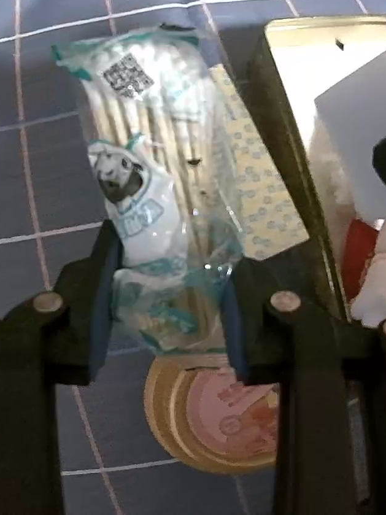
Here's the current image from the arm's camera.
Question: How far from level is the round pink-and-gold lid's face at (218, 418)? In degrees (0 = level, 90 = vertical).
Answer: 1 degree.

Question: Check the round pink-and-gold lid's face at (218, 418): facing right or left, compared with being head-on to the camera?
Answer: Right.

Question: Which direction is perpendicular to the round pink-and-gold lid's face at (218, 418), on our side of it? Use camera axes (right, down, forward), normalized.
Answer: (0.08, -0.09, -0.99)

